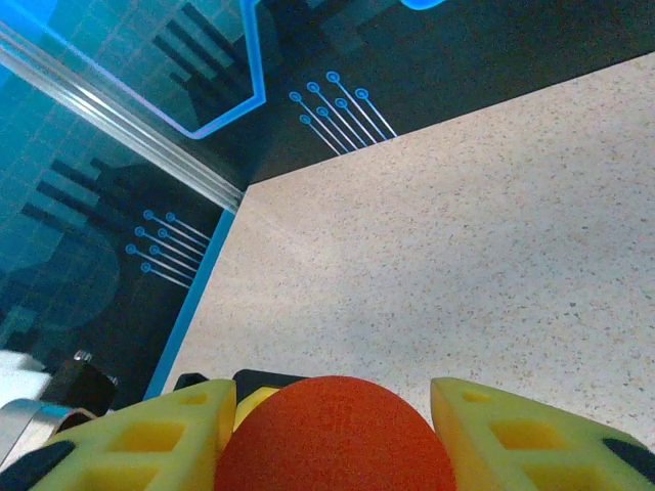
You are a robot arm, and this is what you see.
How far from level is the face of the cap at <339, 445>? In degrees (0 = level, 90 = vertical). 40°.
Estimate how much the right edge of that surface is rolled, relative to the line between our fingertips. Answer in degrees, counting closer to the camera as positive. 3
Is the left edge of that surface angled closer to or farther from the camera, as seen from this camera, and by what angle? Farther by 3°.
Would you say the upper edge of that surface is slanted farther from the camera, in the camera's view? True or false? True.
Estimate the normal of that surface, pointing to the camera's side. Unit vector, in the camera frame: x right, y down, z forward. [-0.07, -0.82, -0.57]
